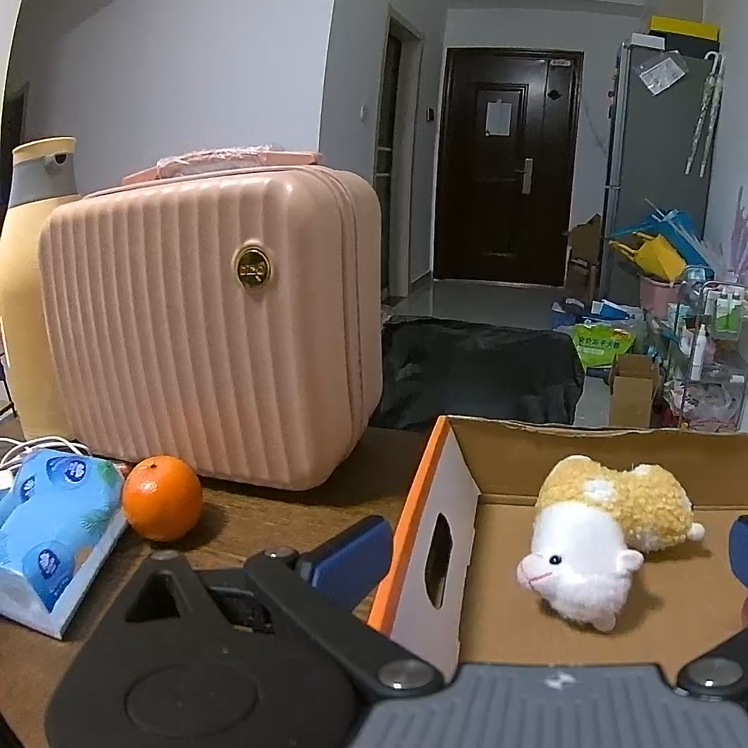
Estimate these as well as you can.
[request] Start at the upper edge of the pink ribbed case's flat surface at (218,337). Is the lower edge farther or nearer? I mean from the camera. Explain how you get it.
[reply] Normal (right, down, forward): x=-0.30, y=0.36, z=-0.89
Result: farther
